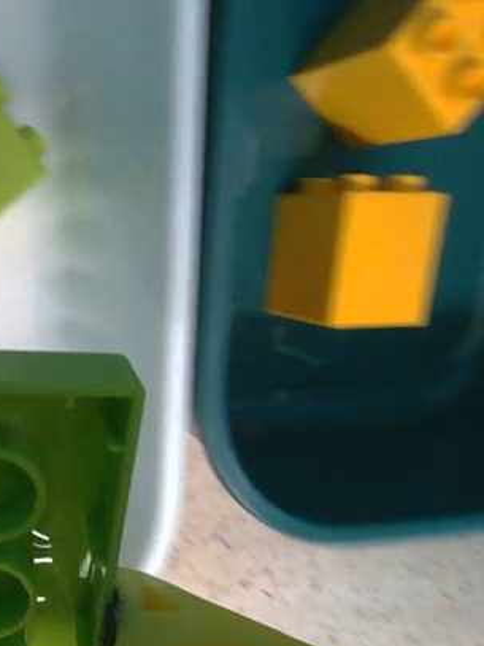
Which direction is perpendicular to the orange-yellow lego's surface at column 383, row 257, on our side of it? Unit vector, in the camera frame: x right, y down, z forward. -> x=0.52, y=0.17, z=-0.84
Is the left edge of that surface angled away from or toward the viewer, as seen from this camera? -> toward
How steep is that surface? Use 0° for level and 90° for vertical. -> 1°
